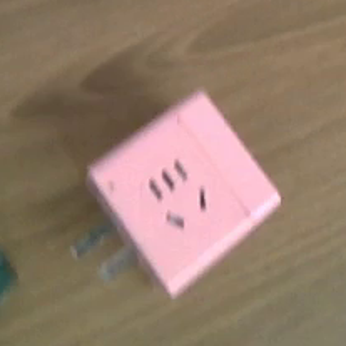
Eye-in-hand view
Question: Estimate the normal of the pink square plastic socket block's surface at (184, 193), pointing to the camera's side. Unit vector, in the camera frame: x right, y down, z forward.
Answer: x=0.13, y=-0.11, z=-0.99

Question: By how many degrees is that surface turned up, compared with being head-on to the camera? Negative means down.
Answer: 5

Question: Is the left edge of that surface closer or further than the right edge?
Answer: closer

